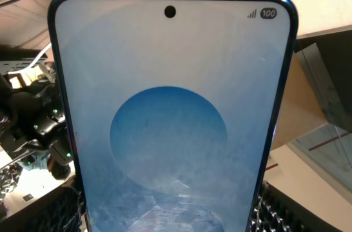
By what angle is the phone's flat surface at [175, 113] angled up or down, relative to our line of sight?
22° down.
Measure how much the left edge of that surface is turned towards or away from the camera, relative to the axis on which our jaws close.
1° away from the camera.
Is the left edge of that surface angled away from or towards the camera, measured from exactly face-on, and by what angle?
0°.
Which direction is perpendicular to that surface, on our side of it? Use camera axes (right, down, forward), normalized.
x=0.01, y=0.38, z=-0.93
